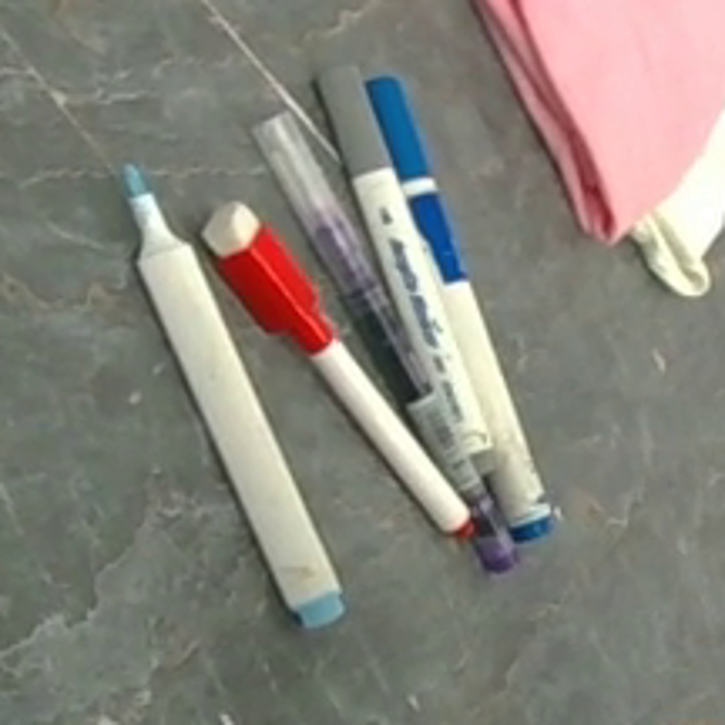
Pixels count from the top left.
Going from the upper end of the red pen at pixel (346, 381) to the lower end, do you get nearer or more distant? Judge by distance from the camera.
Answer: more distant
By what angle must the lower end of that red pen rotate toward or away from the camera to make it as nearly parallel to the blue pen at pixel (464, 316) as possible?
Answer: turn it 34° toward the camera
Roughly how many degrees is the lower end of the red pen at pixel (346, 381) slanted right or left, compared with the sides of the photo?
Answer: 38° right
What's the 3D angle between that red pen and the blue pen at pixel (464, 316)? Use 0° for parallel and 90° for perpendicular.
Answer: 38°
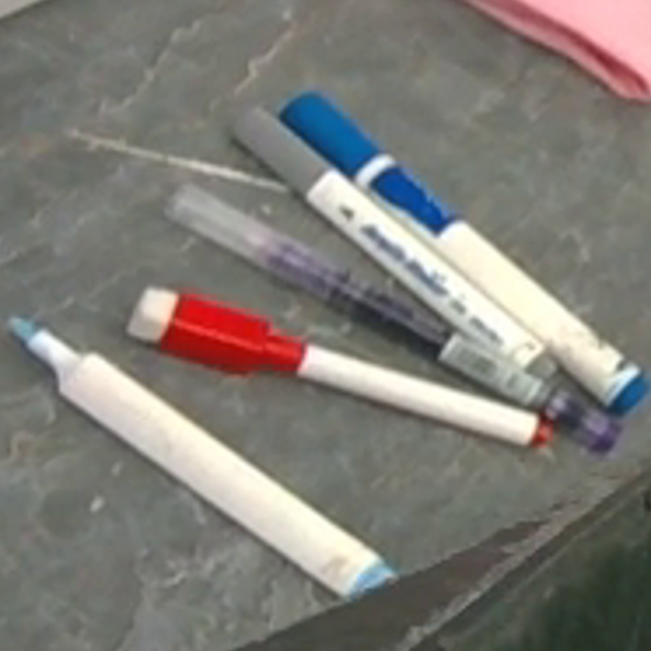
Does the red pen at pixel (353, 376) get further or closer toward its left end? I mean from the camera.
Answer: closer
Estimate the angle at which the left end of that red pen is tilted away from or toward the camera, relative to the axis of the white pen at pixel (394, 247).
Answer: 29° toward the camera
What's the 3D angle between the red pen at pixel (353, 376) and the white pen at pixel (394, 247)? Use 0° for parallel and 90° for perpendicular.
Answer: 37°
